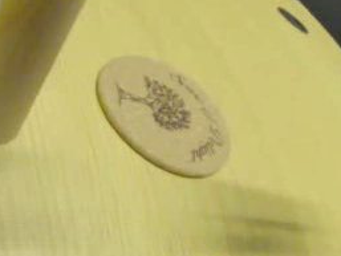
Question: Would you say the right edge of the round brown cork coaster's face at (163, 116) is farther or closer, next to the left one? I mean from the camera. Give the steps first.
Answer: Normal (right, down, forward): [0.57, -0.56, -0.60]
Result: Farther.

